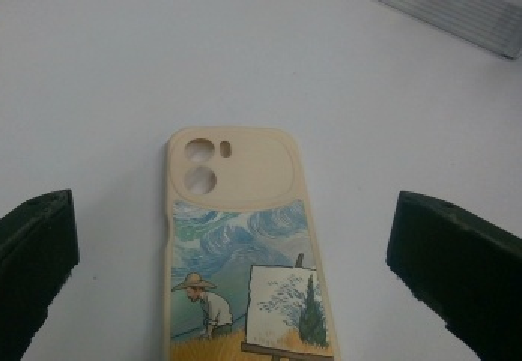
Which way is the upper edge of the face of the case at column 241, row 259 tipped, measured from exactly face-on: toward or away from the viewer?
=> Away from the viewer
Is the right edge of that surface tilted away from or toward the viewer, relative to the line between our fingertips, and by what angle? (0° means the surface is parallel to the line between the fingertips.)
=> 3 degrees away from the viewer
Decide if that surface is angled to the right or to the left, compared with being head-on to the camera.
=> To the right
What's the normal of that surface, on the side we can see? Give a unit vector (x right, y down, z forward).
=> x=0.20, y=-0.51, z=-0.83
